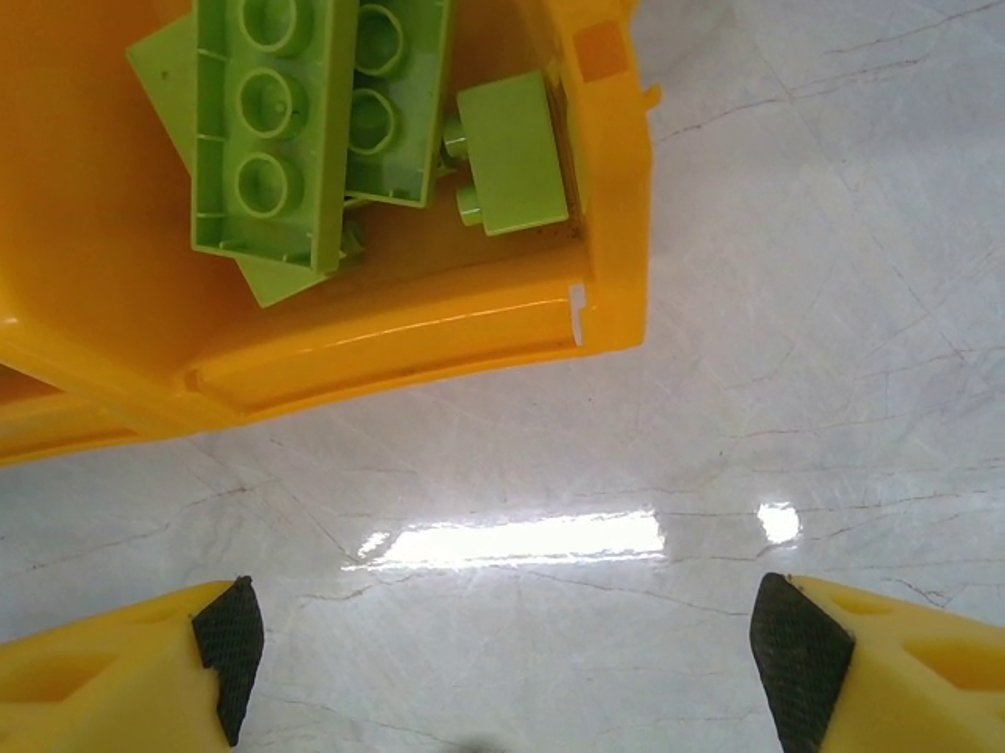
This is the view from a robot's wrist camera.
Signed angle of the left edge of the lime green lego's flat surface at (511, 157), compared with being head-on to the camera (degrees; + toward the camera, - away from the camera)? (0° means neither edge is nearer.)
-6
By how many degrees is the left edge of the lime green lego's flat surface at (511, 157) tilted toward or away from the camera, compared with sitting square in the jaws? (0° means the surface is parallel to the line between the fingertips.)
7 degrees away from the camera
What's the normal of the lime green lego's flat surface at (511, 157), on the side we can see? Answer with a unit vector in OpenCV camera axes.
x=-0.12, y=0.30, z=-0.95
